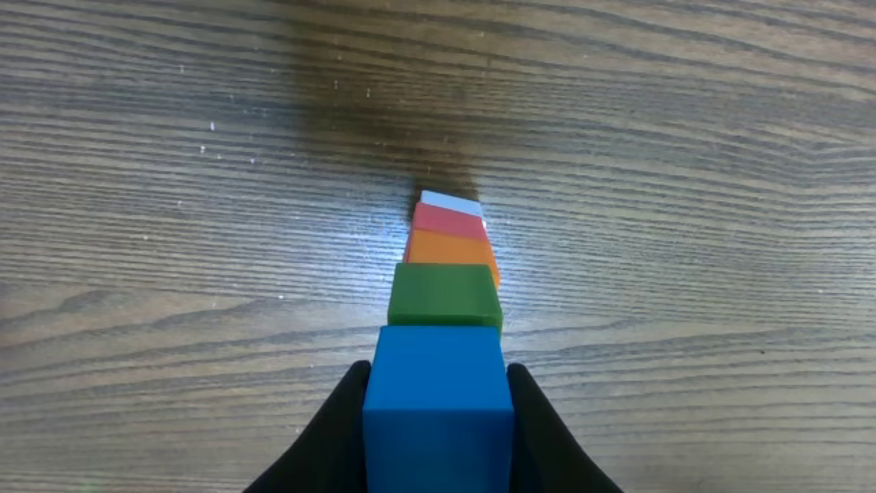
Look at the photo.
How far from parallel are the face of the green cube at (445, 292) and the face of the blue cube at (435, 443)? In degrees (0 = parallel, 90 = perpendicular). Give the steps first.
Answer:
Normal (right, down, forward): (0.04, -0.88, -0.47)
Other normal: (0.02, 0.27, -0.96)
Result: 78 deg
